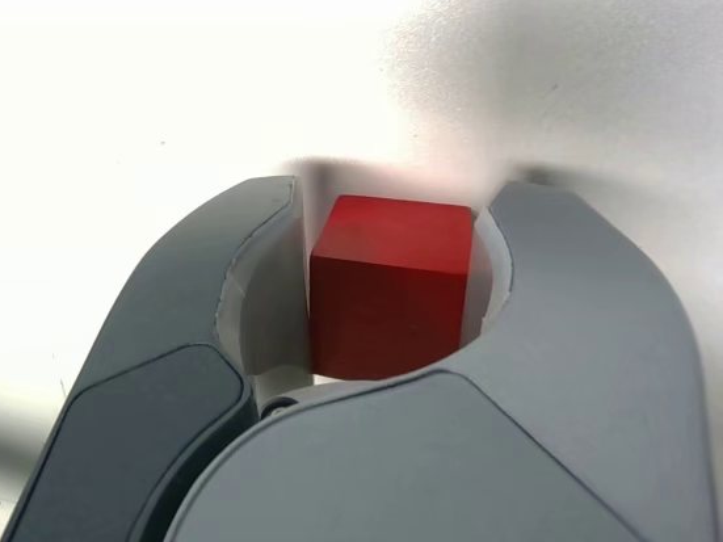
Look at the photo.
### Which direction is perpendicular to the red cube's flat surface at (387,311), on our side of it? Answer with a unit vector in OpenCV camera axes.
[-0.14, 0.43, -0.89]

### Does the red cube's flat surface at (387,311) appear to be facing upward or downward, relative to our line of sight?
downward

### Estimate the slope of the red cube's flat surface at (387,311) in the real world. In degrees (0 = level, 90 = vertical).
5°

